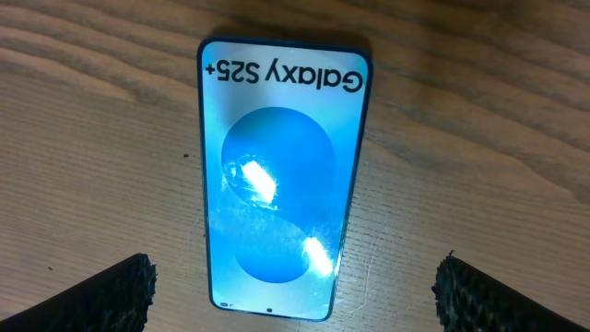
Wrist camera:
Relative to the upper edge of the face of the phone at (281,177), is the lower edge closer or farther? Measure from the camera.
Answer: farther
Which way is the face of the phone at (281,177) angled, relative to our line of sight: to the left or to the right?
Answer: left
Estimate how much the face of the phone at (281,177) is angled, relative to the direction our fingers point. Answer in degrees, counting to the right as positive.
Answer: -5
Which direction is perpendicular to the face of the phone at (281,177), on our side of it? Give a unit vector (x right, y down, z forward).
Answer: x=-0.09, y=0.39, z=-0.92
